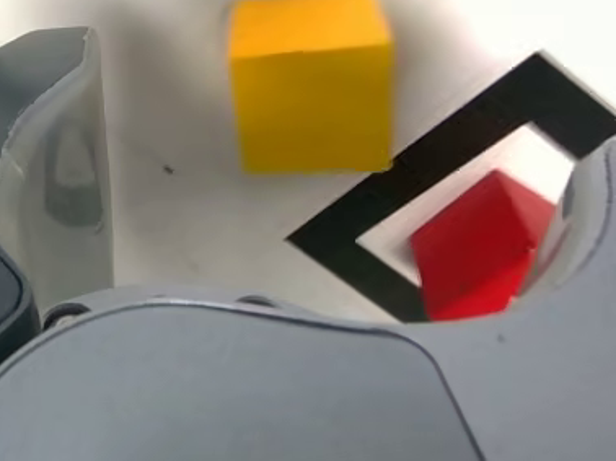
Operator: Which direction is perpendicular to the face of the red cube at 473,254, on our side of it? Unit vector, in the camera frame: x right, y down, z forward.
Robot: [-0.78, -0.47, -0.40]
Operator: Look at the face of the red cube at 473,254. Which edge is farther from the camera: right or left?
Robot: the left edge
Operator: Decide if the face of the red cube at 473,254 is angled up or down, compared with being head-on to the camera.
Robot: up
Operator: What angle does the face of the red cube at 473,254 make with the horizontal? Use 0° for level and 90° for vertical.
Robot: 88°
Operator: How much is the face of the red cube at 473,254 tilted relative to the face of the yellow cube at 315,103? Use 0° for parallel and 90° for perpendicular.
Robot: 88°
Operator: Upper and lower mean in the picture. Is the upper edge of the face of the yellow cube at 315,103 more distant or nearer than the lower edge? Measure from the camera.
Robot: nearer
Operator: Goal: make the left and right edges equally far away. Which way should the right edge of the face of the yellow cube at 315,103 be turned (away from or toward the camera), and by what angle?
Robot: turn it toward the camera by 4°
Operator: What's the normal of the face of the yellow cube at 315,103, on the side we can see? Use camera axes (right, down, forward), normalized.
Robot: [0.03, 0.65, -0.76]
